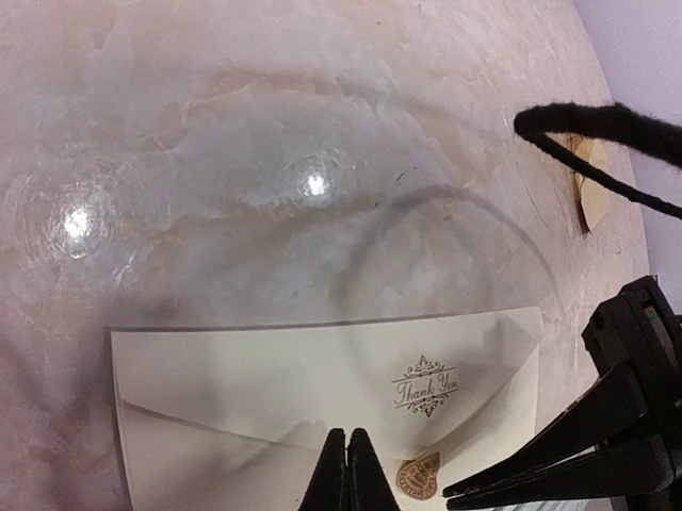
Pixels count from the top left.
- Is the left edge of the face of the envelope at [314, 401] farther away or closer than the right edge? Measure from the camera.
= closer
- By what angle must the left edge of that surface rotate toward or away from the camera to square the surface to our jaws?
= turn it 35 degrees away from the camera
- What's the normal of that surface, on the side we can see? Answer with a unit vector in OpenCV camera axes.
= (0.56, -0.11, -0.82)
